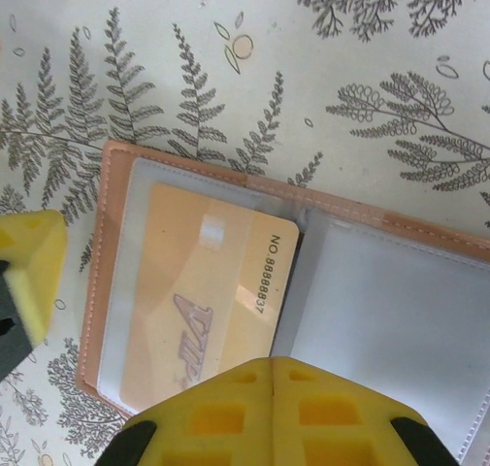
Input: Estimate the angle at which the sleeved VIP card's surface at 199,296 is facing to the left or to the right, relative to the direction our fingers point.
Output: 27 degrees left
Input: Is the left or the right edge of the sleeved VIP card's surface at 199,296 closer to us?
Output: Right
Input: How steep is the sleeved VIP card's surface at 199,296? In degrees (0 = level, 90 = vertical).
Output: 3 degrees
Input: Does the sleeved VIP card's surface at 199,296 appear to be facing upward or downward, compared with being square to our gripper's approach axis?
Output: Up
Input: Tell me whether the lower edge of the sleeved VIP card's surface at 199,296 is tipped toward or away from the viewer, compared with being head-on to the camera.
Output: Away
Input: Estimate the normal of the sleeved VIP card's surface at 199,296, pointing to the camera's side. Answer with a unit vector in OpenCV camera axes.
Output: x=-0.48, y=0.08, z=-0.87
